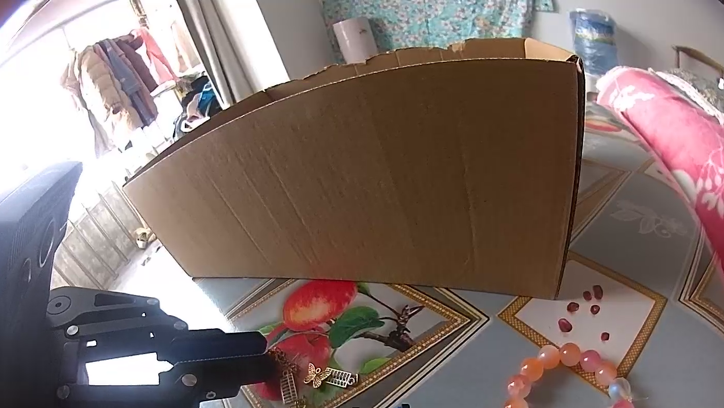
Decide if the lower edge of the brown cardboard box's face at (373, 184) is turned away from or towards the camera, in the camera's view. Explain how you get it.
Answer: Normal (right, down, forward): x=-0.35, y=0.58, z=-0.73
Result: Away from the camera
